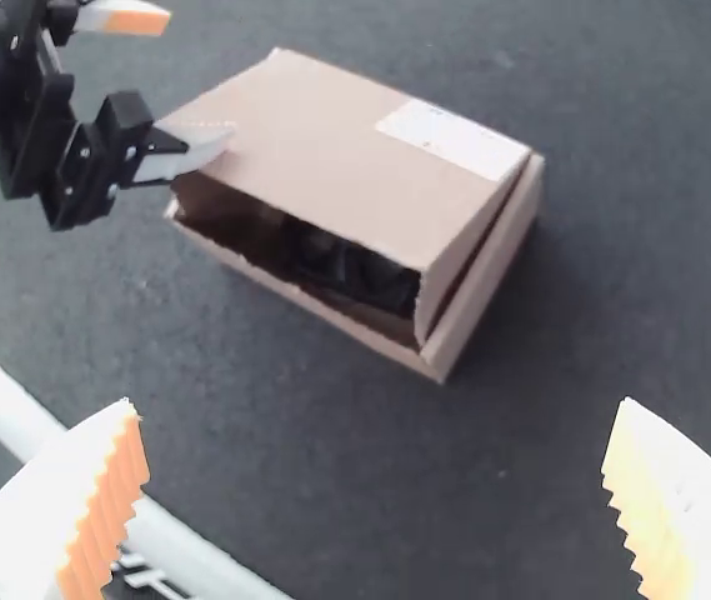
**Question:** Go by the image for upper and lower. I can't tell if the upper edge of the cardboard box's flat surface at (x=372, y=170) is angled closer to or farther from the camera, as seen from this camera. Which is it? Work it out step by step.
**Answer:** Normal (right, down, forward): x=0.03, y=-0.60, z=-0.80
Result: Farther

